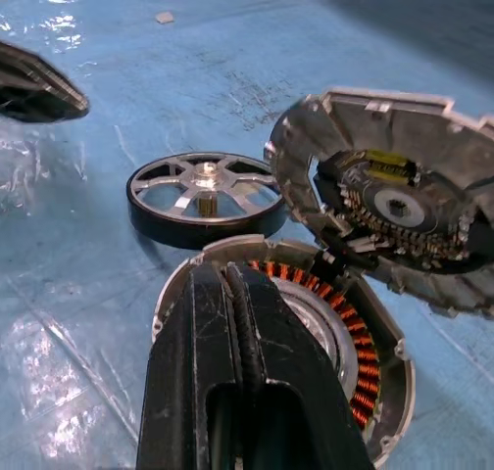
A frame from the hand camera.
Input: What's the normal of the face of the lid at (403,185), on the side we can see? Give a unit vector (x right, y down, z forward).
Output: x=-0.59, y=0.73, z=-0.34
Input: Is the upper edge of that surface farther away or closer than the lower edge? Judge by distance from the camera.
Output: Closer.
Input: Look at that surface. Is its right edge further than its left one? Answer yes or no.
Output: No.
